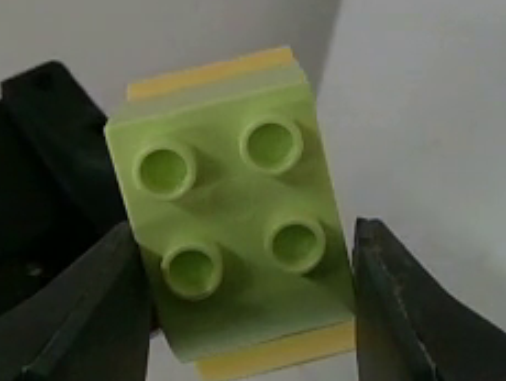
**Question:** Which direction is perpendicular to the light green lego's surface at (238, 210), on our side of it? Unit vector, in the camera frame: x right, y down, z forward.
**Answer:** [0.02, 0.25, -0.97]

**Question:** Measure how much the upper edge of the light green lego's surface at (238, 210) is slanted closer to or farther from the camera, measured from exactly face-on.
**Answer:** closer by 16°

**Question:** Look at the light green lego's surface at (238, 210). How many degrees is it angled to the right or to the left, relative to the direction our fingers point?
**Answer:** right by 5°

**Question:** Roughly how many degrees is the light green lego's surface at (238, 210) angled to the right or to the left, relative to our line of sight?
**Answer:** 0°

